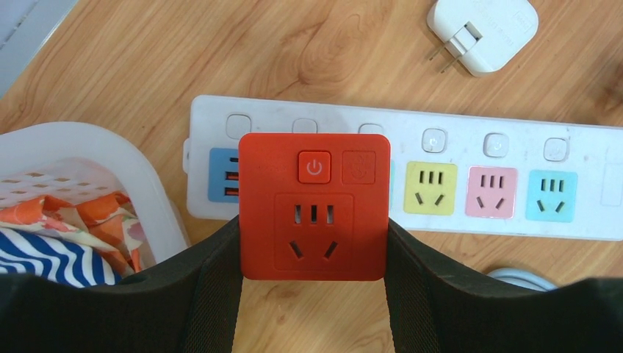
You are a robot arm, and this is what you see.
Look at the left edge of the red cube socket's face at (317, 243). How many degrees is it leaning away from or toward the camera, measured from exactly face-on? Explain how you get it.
Normal (right, down, forward): (-0.03, 0.10, -0.99)
Result: away by 1 degree
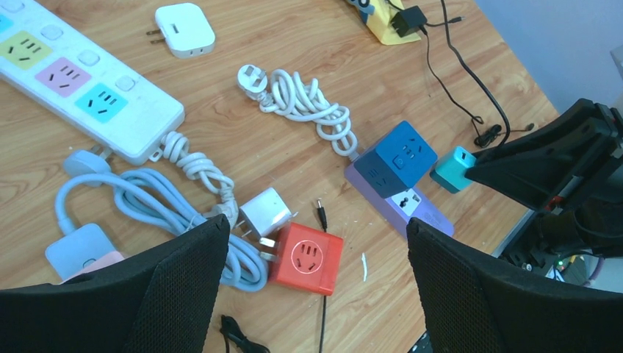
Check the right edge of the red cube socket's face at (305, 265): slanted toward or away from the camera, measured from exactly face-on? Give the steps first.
Normal (right, down, forward): (0.31, -0.30, -0.90)
Result: away
